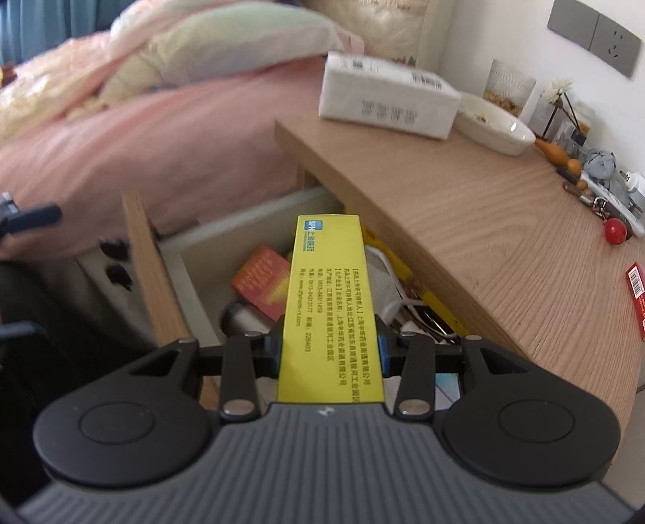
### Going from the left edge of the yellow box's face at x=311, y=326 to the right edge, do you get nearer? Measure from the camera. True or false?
false

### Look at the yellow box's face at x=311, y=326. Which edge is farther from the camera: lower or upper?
the upper edge

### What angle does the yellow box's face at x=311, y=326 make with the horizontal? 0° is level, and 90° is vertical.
12 degrees

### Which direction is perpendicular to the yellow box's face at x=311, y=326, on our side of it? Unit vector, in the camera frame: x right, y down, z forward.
[0.14, -0.77, -0.62]

